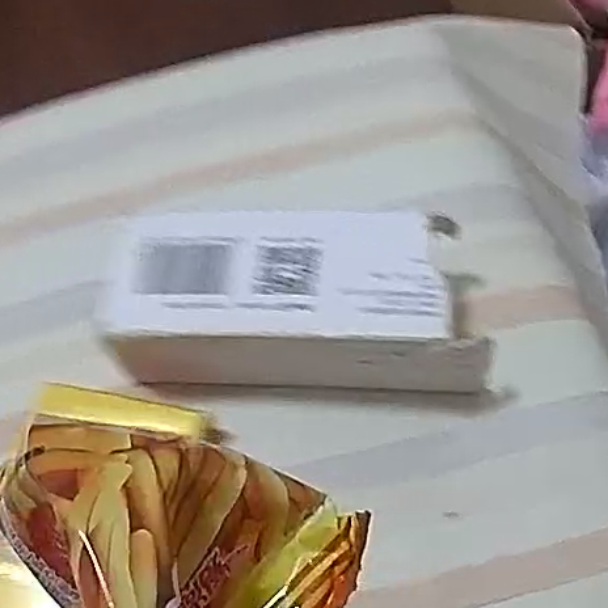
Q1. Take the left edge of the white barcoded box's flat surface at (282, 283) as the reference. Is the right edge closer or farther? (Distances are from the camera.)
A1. Closer.

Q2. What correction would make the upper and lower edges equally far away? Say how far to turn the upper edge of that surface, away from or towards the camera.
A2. Turn it 33 degrees towards the camera.

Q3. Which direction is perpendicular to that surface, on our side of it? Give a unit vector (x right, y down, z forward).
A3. (-0.12, -0.52, -0.85)

